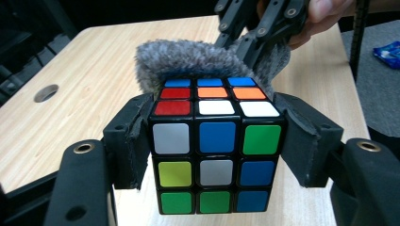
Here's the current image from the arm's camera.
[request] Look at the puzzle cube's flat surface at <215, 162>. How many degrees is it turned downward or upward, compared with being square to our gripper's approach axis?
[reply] 2° downward.
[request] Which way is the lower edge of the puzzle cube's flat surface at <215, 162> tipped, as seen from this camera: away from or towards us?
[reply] Away from us.
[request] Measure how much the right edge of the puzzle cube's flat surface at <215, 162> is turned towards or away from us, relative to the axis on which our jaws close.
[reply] 2° away from us.
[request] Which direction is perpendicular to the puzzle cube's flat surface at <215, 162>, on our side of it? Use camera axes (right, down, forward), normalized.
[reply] (0.03, 0.35, -0.93)
